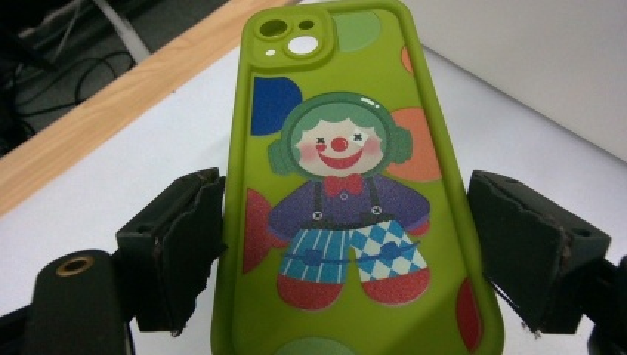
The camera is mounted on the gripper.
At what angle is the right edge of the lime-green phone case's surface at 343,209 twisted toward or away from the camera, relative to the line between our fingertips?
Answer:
Toward the camera by 3 deg
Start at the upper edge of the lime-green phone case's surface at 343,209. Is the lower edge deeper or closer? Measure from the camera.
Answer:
Closer
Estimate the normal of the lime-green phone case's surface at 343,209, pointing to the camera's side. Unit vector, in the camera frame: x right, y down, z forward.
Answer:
x=-0.06, y=-0.42, z=-0.90
